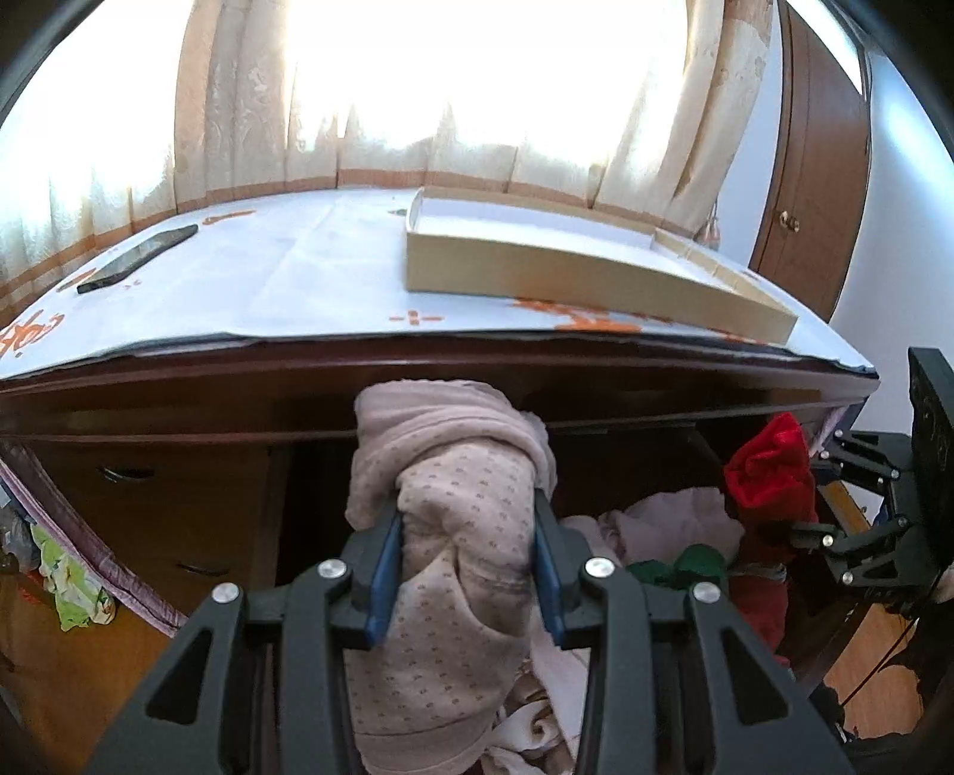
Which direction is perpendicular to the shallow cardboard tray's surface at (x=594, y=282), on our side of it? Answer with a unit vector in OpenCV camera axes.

(0.11, 0.58, -0.81)

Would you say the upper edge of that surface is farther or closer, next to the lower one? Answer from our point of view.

closer

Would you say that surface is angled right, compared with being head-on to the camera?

yes

